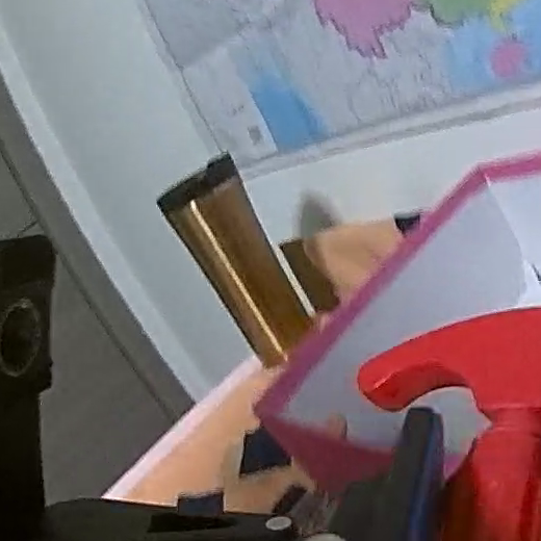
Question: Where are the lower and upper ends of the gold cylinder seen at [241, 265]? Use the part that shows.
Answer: [295, 355] and [191, 172]

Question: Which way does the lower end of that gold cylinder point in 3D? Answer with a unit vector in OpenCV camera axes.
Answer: x=0.47, y=0.82, z=0.32

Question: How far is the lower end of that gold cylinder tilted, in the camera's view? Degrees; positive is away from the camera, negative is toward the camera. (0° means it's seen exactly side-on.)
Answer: 18

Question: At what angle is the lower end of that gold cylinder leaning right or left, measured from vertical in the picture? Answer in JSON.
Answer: {"direction": "right", "degrees": 30}

